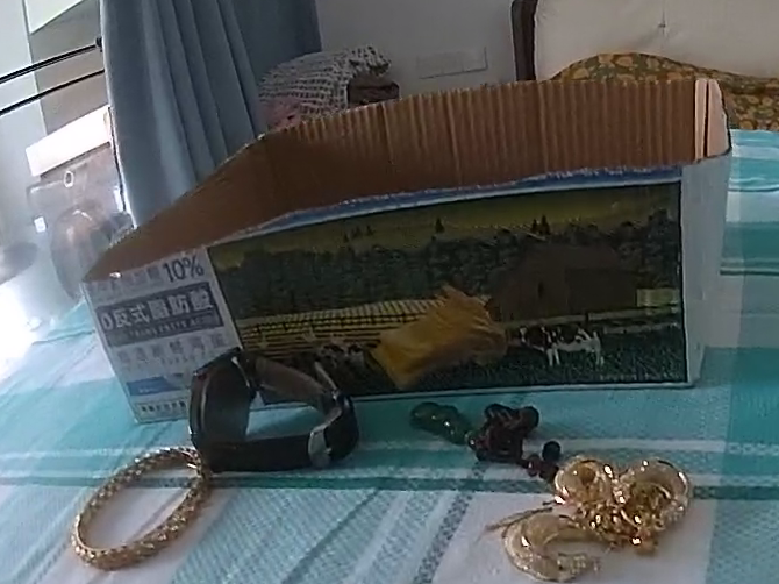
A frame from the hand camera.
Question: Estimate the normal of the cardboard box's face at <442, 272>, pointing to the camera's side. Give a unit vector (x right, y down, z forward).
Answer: x=-0.33, y=0.44, z=-0.84

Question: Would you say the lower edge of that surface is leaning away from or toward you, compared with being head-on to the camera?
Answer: Away

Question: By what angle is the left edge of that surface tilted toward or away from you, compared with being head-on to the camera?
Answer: Away by 17°

